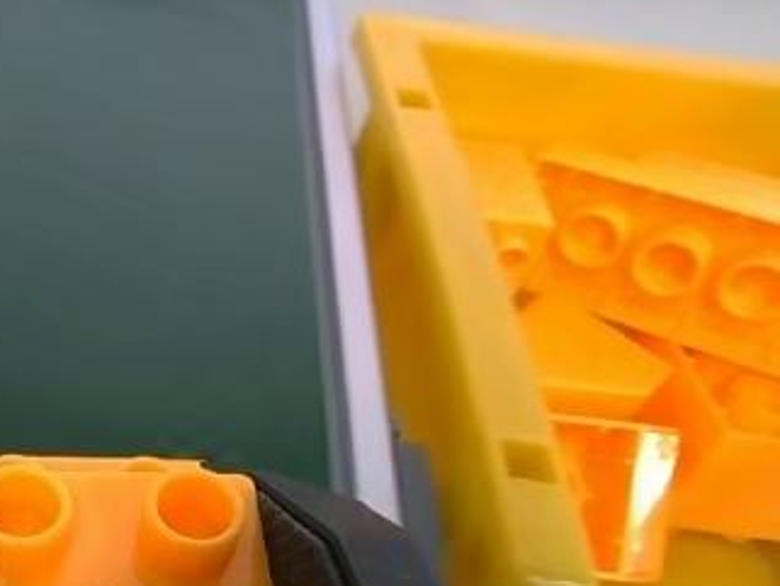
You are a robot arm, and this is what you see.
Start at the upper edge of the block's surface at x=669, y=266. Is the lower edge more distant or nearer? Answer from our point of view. more distant
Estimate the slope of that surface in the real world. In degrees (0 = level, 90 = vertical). 69 degrees
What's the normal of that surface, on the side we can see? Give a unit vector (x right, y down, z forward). x=-0.31, y=0.17, z=-0.93
